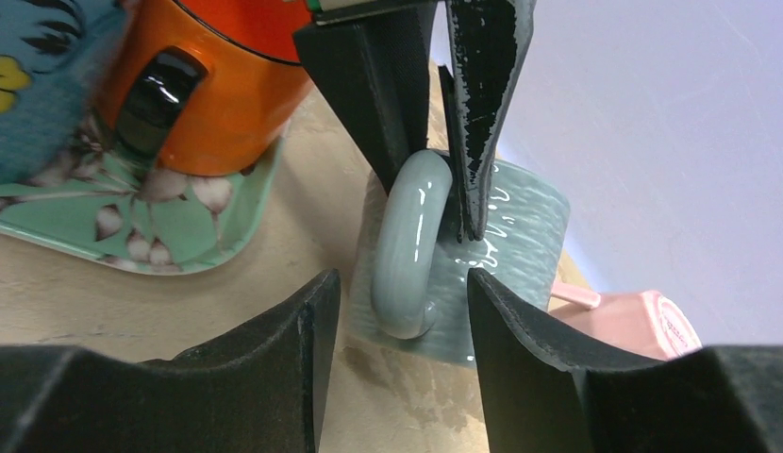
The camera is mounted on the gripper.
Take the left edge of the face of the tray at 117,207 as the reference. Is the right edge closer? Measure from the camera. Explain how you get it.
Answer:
Normal (right, down, forward): [0.61, -0.49, -0.62]
Result: No.
